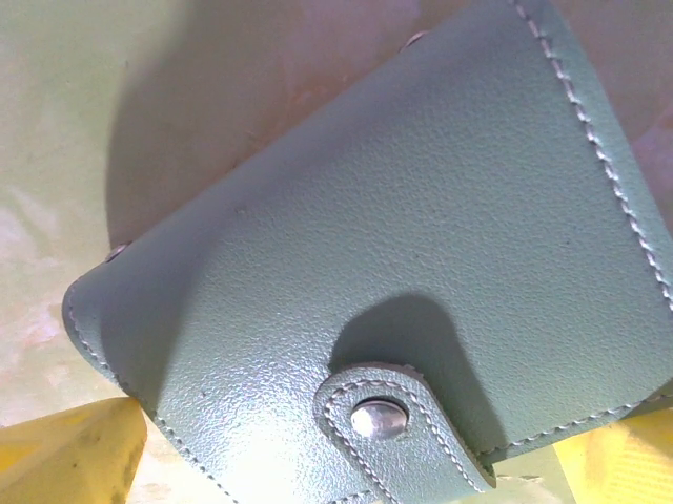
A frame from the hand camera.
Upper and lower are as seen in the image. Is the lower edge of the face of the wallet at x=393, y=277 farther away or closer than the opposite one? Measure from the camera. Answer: Farther away
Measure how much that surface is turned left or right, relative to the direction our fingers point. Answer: 6 degrees left
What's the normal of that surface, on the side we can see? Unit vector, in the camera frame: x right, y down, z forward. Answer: [-0.11, 0.30, -0.95]
